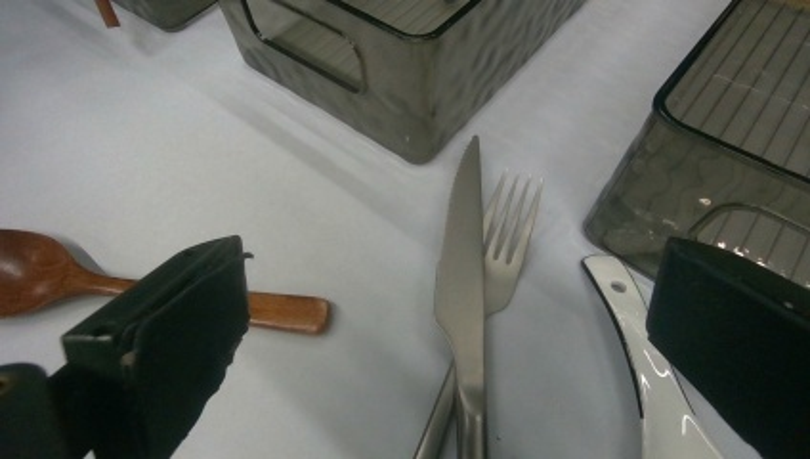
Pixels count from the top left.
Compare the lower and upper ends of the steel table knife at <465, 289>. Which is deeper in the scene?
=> upper
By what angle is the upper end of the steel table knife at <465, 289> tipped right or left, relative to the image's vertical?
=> 1 deg left
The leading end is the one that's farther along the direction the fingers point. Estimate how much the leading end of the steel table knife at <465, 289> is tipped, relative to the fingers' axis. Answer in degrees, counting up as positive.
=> 45
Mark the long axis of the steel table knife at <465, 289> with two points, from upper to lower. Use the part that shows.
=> <463, 137> and <467, 458>
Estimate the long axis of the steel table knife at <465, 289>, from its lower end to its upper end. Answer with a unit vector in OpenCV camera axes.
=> [0.05, -0.89, 0.45]
